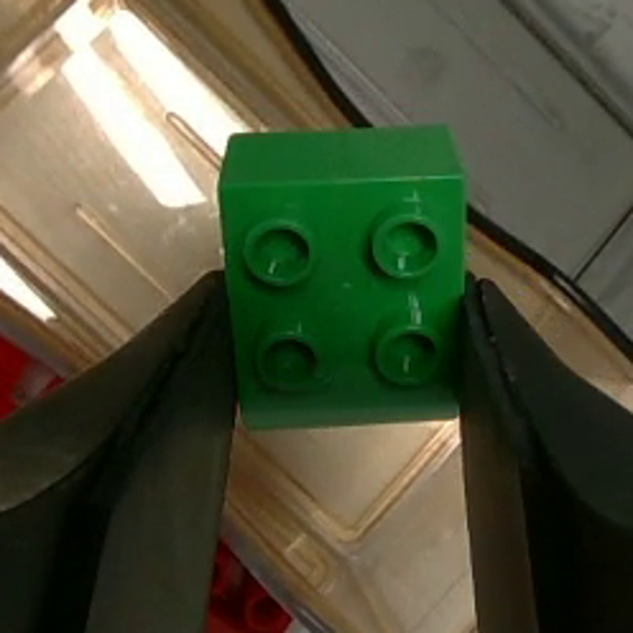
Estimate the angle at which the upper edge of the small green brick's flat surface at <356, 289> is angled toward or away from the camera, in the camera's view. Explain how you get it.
Normal (right, down, forward): (-0.01, 0.44, -0.90)
Result: 25 deg toward.
